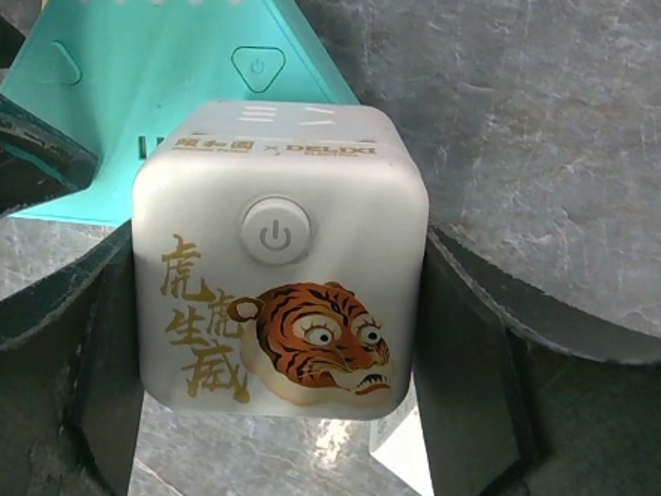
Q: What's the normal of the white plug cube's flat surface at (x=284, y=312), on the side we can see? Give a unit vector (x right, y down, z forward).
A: (0.03, 0.35, -0.94)
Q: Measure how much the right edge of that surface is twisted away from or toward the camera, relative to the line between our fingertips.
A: 3 degrees toward
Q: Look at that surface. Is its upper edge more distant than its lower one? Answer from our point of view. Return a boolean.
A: False
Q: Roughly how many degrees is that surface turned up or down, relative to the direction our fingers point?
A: 39 degrees up
